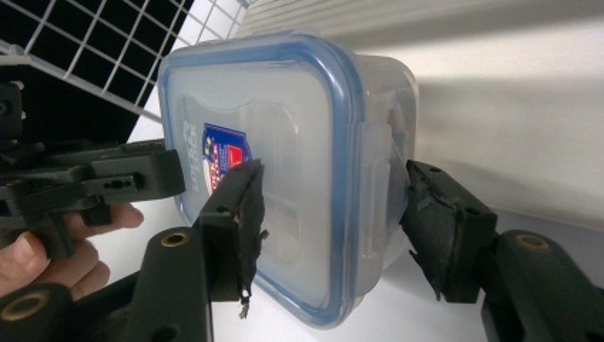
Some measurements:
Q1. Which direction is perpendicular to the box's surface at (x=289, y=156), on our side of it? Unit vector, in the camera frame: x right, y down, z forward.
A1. (-0.71, 0.18, -0.68)

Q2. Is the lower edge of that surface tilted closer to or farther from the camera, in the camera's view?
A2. Farther

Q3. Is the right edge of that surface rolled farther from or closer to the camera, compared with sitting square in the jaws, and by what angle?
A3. Closer by 45°

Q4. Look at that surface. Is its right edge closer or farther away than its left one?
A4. Closer

